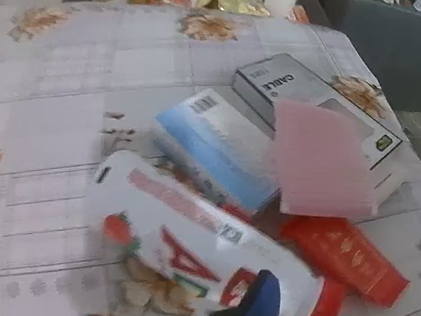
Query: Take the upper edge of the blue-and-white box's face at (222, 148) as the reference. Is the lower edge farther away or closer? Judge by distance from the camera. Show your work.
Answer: Normal (right, down, forward): (0.10, -0.63, -0.77)
Result: Closer.
